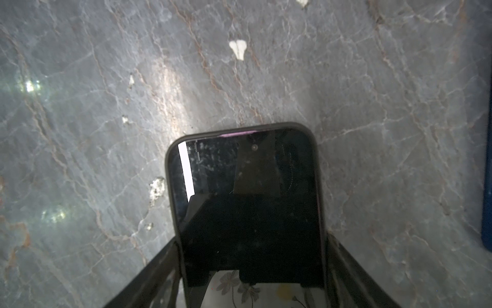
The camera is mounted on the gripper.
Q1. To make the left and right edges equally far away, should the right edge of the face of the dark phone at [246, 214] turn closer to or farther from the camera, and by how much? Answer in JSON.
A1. {"turn": "farther", "degrees": 2}

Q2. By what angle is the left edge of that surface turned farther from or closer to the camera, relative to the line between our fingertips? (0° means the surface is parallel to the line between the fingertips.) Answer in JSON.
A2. {"direction": "farther", "degrees": 1}

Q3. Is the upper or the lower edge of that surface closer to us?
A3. Upper

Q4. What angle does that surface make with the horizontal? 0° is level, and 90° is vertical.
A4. 1 degree

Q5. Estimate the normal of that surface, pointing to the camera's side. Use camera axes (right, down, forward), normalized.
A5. (-0.04, 0.09, -1.00)

